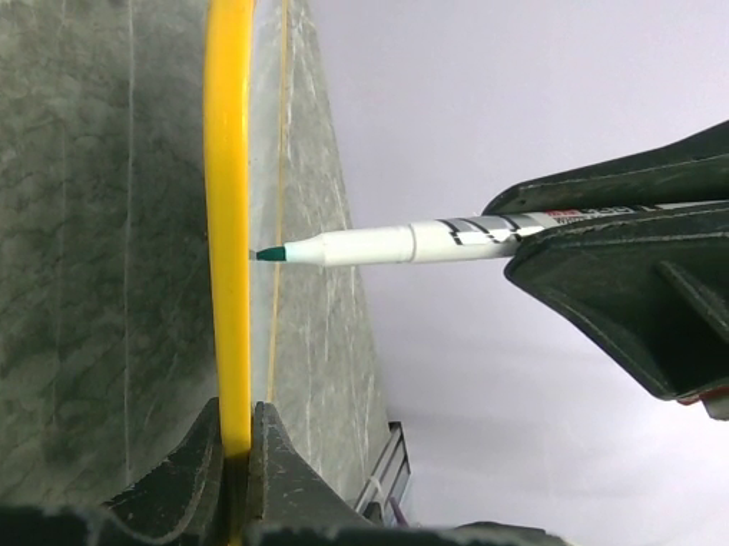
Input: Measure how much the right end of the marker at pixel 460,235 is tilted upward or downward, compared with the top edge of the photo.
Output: 8° upward
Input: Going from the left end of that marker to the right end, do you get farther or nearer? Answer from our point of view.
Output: farther
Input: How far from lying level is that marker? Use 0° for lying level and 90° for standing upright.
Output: 62°
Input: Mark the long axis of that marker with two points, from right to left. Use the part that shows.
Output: 722,198 and 256,265
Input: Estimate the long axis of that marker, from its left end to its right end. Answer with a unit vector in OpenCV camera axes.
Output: x=0.96, y=-0.13, z=0.26
